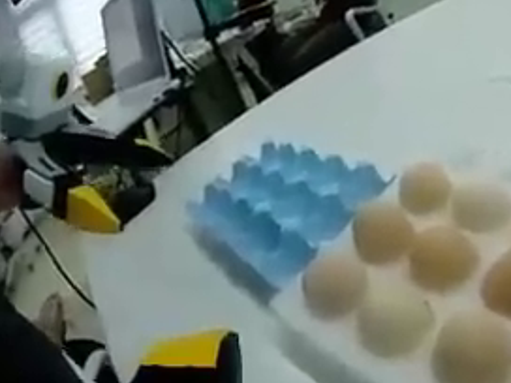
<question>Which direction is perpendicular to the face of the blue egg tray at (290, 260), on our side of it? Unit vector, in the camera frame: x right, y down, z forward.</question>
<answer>[-0.47, -0.76, -0.45]</answer>
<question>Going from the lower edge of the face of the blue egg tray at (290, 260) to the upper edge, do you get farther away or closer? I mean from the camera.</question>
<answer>farther away</answer>
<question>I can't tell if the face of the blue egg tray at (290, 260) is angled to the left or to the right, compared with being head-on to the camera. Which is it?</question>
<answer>to the left</answer>
